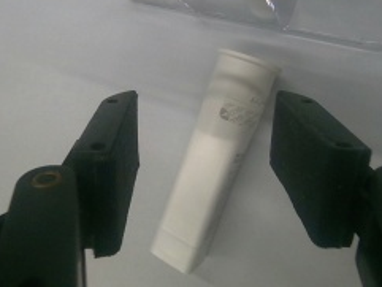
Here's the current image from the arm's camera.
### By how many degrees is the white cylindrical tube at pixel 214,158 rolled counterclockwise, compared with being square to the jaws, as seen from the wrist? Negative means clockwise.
-20

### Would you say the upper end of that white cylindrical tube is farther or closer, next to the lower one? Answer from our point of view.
Closer

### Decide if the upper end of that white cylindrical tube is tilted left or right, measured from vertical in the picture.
Right

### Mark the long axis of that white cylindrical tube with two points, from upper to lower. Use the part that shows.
252,57 and 173,267

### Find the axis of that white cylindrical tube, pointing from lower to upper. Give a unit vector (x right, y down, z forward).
x=0.34, y=-0.92, z=-0.20

